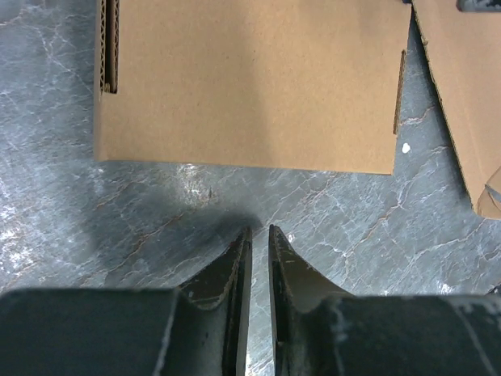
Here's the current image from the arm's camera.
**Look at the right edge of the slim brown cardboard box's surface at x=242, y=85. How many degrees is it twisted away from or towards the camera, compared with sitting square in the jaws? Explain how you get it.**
Normal (right, down, forward): (0.42, 0.11, -0.90)
Line between the fingertips: (1.00, -0.01, -0.04)
Result: 27° away.

